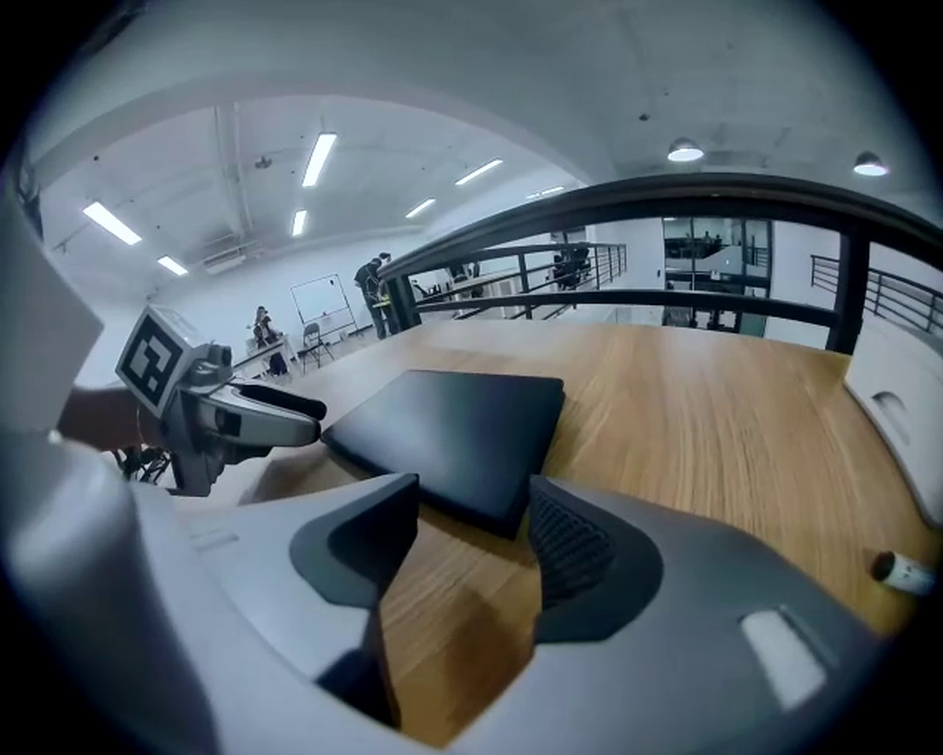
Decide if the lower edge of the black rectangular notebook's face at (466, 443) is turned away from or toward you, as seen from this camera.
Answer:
Toward me.
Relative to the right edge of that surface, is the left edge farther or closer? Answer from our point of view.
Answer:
Farther.
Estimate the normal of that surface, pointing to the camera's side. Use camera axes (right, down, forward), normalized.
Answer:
(-0.22, -0.85, -0.47)
